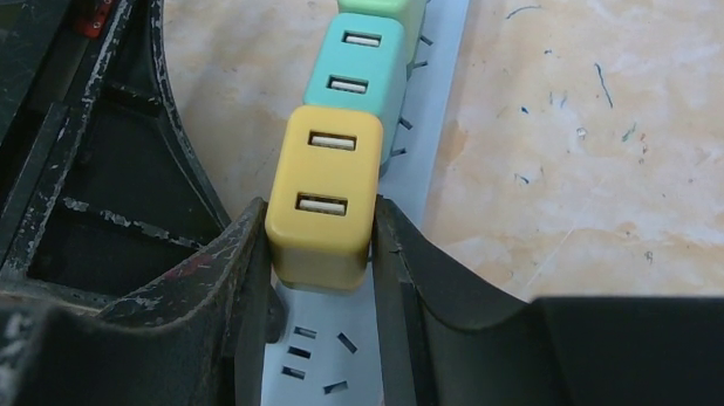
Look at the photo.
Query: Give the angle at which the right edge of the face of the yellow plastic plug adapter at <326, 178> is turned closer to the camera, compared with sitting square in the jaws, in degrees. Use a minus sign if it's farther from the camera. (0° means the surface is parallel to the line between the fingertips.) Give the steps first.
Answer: Normal (right, down, forward): [0.06, -0.38, -0.92]
Line between the fingertips: [1.00, 0.00, 0.05]
Result: 0
